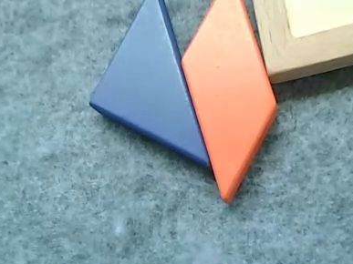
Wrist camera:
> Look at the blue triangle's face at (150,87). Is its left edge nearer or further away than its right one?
further away
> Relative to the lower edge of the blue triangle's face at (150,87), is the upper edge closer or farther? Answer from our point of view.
farther
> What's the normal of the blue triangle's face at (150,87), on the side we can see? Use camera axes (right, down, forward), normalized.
x=-0.27, y=-0.28, z=-0.92
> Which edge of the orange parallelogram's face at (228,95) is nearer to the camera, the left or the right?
right
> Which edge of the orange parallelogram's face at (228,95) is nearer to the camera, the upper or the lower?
lower
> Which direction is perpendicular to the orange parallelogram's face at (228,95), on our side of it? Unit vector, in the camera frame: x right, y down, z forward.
x=-0.26, y=-0.26, z=-0.93
